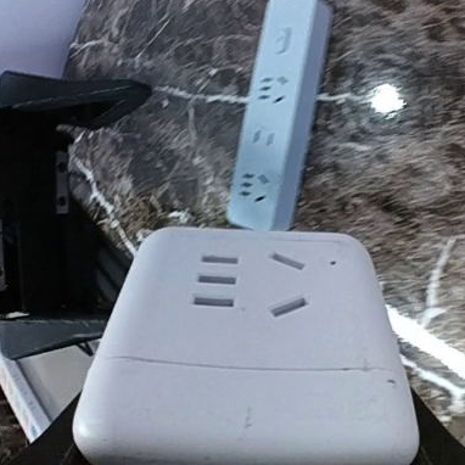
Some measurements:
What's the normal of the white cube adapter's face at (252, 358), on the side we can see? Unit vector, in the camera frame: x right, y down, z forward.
(-0.02, -0.79, -0.61)
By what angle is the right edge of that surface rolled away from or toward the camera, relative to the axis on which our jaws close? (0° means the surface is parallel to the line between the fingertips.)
1° away
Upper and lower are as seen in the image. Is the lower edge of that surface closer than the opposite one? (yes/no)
yes
